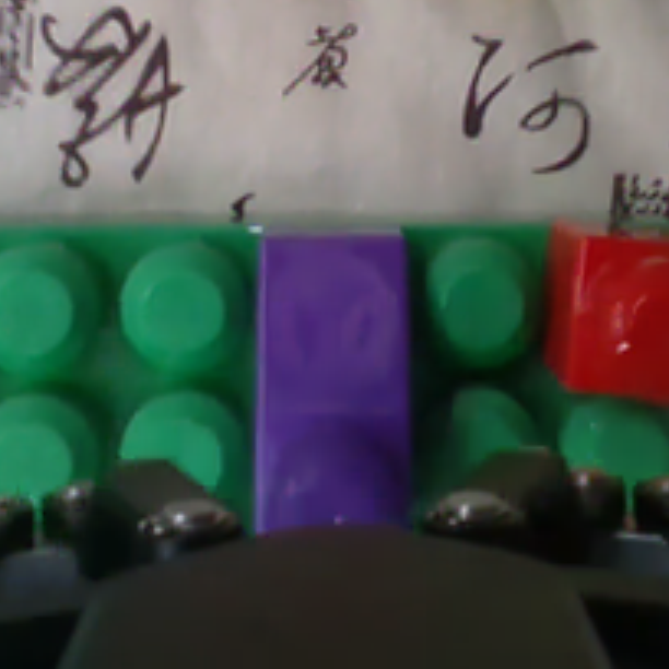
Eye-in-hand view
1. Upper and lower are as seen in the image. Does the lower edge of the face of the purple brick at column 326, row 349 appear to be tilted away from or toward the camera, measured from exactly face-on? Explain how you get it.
Normal (right, down, forward): (0.01, -0.21, -0.98)
Result: toward the camera
